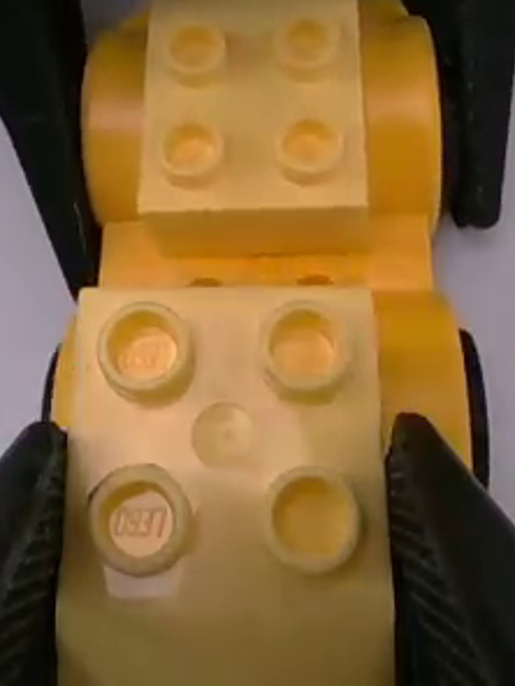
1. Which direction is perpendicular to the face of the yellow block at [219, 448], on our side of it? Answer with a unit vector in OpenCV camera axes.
[-0.02, -0.28, -0.96]
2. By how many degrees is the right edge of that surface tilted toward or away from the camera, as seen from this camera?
Toward by 3°
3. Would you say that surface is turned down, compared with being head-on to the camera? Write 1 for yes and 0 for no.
0
